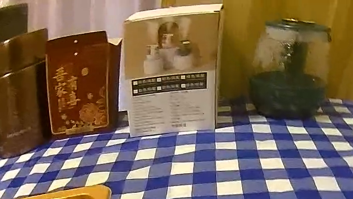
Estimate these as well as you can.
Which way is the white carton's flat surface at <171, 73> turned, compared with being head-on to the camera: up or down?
Down.
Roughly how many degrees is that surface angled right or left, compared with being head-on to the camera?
9 degrees left.
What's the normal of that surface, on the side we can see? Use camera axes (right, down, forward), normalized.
[-0.14, 0.27, -0.95]
